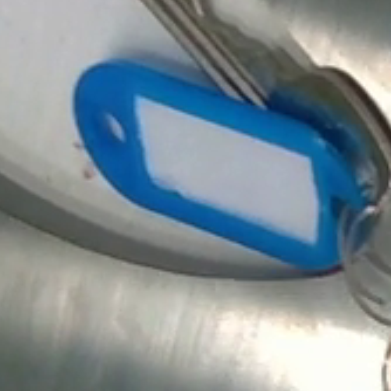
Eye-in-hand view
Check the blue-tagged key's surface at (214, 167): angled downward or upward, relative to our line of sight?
down
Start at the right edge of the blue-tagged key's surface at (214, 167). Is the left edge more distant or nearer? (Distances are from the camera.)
more distant
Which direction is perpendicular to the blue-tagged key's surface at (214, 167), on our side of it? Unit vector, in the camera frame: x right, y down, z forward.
(-0.62, 0.31, -0.73)
